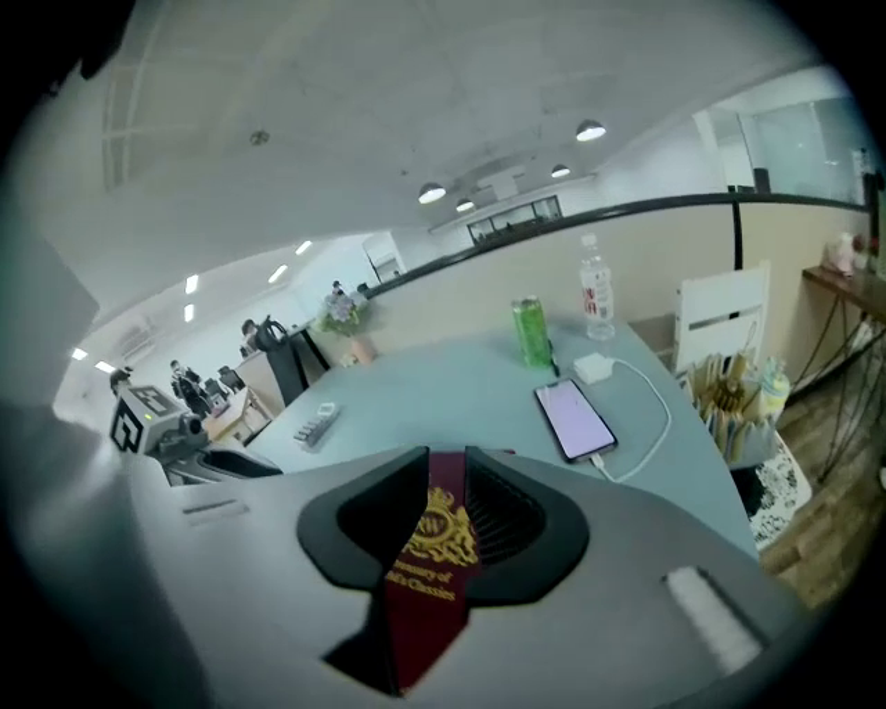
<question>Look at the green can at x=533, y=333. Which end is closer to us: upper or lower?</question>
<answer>The upper end</answer>
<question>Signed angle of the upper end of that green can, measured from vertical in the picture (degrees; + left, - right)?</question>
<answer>14</answer>
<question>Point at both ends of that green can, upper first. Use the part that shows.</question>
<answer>x=523, y=299 and x=541, y=369</answer>
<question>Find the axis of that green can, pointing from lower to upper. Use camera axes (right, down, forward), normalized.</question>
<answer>x=-0.39, y=-0.83, z=-0.39</answer>
